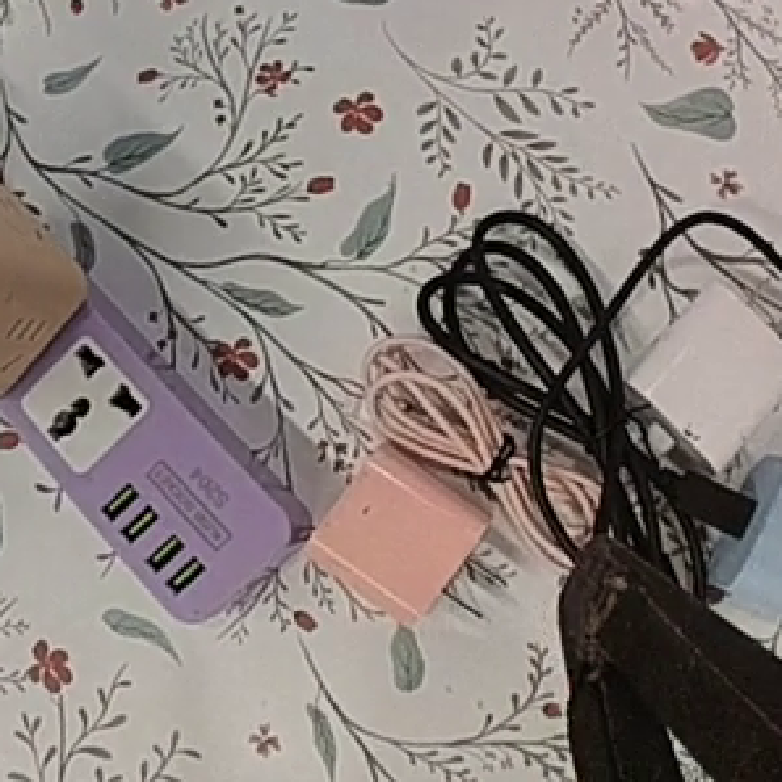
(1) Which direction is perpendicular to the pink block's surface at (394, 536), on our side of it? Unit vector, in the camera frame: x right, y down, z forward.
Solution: [-0.09, -0.04, -1.00]
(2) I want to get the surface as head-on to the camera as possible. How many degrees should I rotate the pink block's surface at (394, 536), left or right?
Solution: Turn it right by 5°
